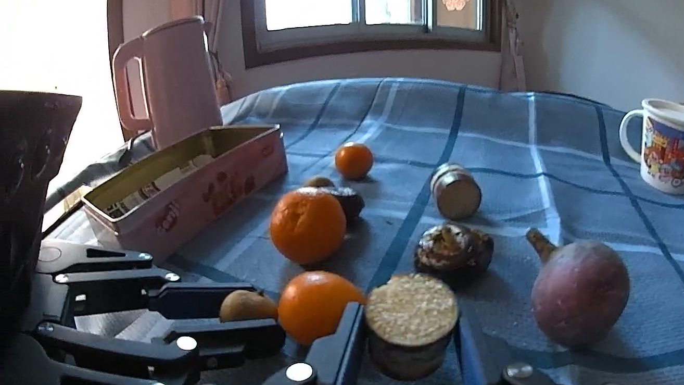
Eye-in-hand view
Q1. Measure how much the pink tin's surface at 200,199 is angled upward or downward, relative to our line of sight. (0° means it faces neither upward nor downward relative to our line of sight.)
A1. Down by 6°.

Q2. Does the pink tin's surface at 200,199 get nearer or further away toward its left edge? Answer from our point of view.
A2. Nearer.

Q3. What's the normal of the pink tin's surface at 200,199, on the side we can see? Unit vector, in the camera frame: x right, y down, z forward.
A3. [0.85, 0.09, -0.52]

